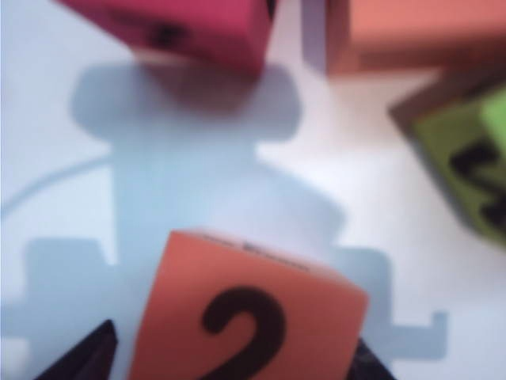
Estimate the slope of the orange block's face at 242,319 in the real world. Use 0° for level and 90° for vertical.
3°

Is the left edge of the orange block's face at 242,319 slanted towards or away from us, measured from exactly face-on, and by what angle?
away from us by 5°

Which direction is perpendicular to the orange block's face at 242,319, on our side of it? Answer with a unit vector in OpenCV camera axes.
(-0.05, 0.06, -1.00)

